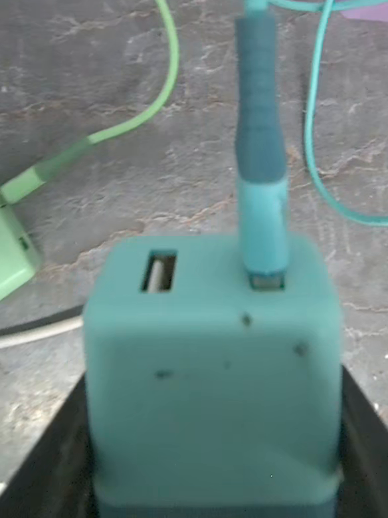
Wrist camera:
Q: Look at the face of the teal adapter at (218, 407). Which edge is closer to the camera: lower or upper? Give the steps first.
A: Normal (right, down, forward): x=-0.04, y=0.41, z=-0.91
Result: The upper edge
